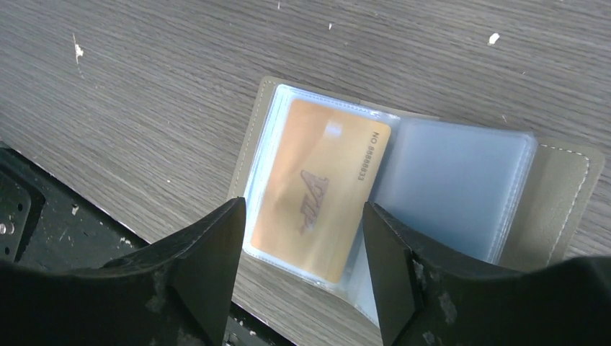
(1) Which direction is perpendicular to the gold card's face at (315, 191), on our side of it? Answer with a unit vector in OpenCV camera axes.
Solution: (-0.37, 0.01, -0.93)
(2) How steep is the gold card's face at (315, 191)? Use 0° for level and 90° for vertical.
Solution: 2°
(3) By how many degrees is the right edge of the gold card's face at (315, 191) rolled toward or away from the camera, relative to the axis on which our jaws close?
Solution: 21° toward the camera
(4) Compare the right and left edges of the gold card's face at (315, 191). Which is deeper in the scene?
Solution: the left edge
